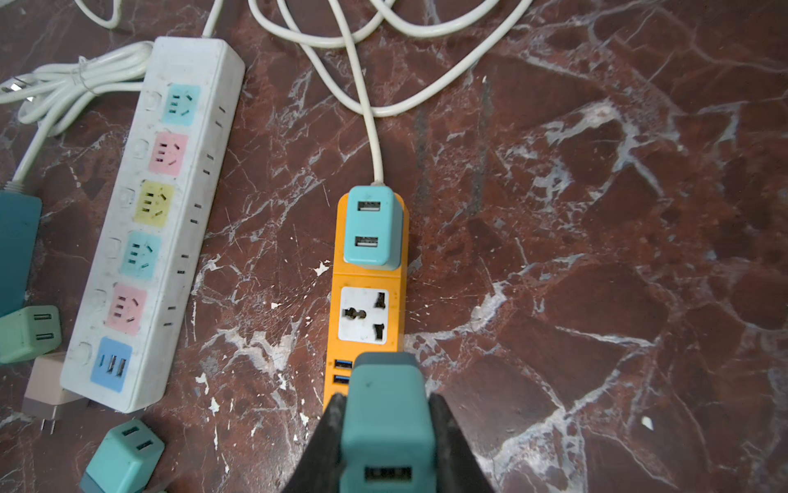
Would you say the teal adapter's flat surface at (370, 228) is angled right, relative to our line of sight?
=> No
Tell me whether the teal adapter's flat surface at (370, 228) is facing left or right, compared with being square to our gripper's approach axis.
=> Left
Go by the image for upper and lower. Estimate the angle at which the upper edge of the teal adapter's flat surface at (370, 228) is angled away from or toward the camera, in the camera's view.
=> Away by 11 degrees
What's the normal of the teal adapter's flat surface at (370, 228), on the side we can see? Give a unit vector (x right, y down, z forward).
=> x=-0.14, y=-0.13, z=-0.98
